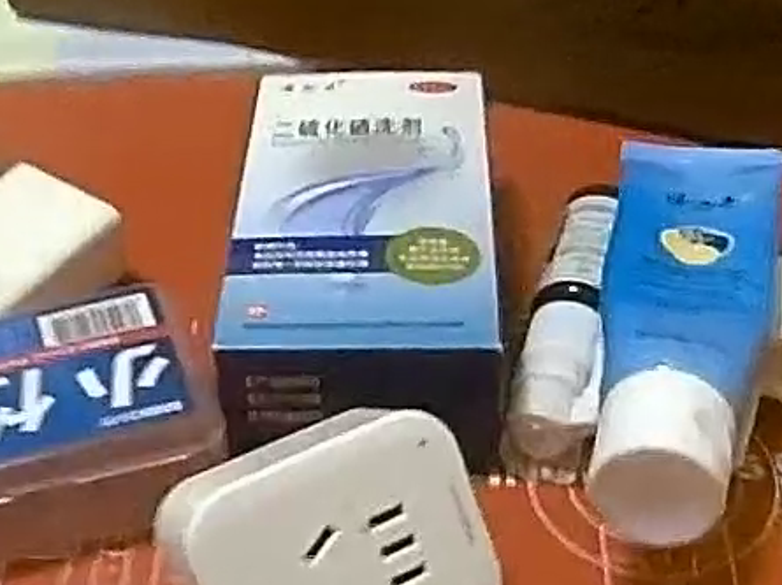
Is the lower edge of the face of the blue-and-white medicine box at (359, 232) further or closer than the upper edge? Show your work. Normal (right, down, forward): [-0.03, -0.76, -0.64]
Result: closer
